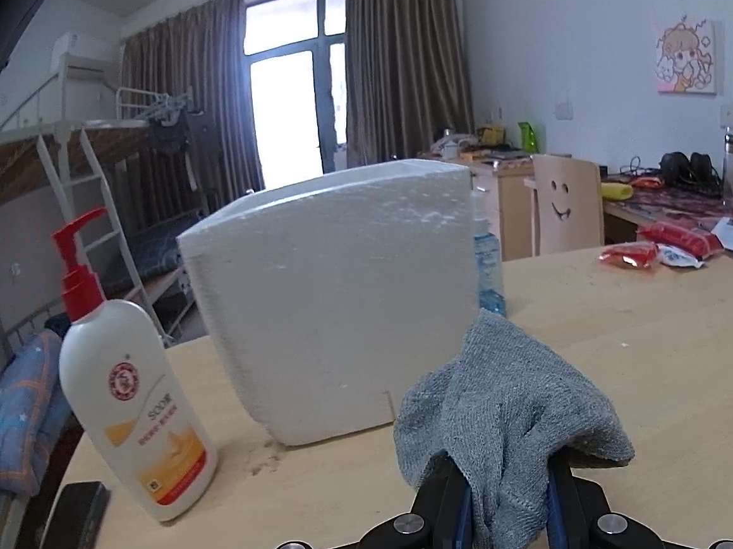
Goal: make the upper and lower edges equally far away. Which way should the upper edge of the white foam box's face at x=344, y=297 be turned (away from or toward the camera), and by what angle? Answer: Turn it away from the camera by 22°.
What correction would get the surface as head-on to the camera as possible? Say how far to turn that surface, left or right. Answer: Turn it left by 3°.
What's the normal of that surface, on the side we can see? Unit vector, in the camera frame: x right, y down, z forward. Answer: [0.10, 0.31, -0.94]
